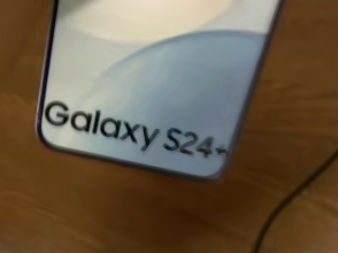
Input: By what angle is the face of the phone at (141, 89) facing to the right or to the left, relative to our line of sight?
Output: To the right by 2 deg.
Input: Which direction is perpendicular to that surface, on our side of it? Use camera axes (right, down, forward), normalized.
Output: [0.10, 0.18, -0.98]
